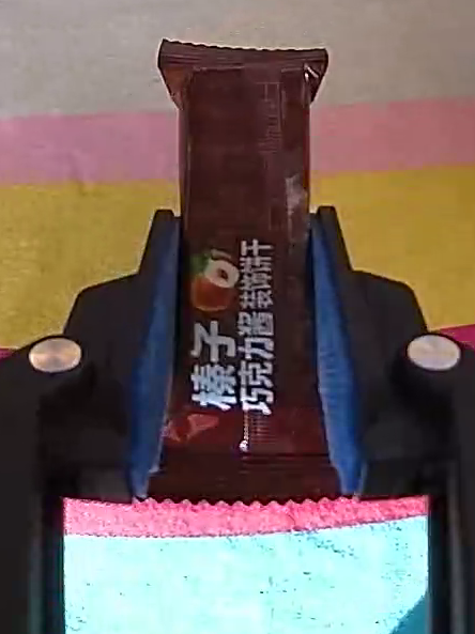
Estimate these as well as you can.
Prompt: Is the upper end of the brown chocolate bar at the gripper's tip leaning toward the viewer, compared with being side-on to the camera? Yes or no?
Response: no

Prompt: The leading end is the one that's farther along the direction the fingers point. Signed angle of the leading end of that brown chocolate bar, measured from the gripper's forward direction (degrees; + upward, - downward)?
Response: 32

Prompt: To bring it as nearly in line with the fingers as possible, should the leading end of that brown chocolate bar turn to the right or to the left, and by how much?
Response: turn it 1 deg right

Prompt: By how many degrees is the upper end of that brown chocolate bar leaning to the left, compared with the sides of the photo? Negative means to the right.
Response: 1

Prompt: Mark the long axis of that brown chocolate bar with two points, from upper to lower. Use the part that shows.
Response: (242,39) and (247,500)

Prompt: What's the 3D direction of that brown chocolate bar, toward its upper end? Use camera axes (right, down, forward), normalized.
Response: [0.00, -0.93, 0.36]

